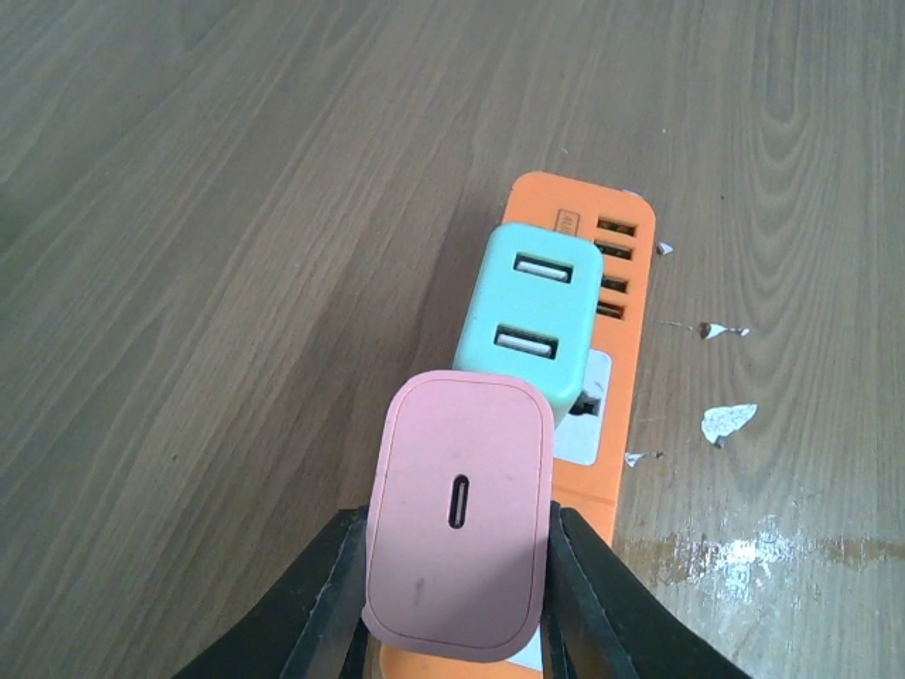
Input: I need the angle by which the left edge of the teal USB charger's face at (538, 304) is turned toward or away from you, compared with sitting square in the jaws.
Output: 3 degrees toward.
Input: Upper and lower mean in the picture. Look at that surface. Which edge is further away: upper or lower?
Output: Upper.
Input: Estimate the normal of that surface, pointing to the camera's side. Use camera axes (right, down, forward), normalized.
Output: [0.04, -0.42, -0.91]
